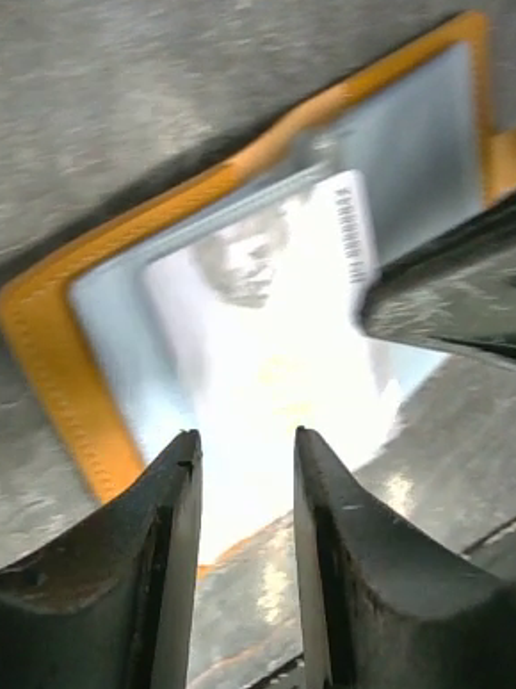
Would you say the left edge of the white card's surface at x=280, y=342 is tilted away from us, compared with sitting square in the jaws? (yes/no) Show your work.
Normal (right, down, forward): x=0.54, y=0.38, z=-0.75
Line between the fingertips: x=1.00, y=0.00, z=0.01
Result: No.

